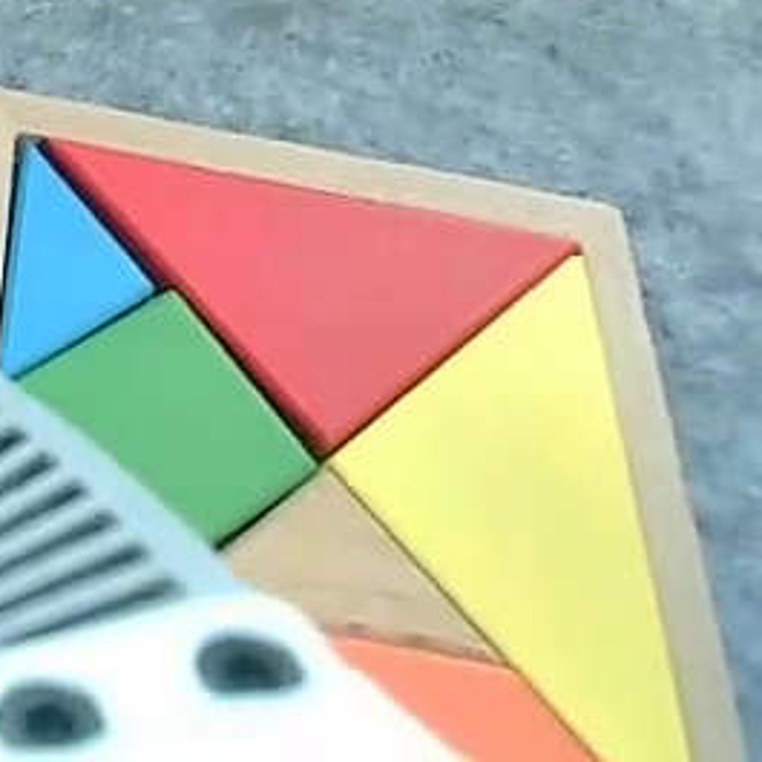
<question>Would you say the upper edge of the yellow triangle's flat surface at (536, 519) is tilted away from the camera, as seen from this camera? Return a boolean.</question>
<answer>True</answer>
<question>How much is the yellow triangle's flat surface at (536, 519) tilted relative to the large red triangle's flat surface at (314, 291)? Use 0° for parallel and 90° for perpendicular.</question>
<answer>1 degree</answer>
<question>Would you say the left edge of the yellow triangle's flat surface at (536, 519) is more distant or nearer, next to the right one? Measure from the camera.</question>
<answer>Nearer</answer>
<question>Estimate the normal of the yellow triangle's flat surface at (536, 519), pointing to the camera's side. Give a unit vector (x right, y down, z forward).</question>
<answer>[0.43, -0.43, -0.79]</answer>
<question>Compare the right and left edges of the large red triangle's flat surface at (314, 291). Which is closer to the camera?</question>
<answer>The left edge</answer>
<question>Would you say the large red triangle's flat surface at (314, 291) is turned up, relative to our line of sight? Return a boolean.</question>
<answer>True</answer>
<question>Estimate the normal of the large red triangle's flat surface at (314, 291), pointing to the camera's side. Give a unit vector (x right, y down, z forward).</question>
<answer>[0.41, -0.44, -0.80]</answer>
